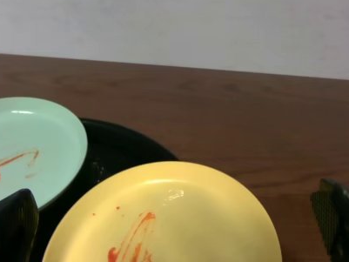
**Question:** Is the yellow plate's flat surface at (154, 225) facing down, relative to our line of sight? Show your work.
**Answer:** Normal (right, down, forward): (0.03, -0.74, -0.67)
Result: no

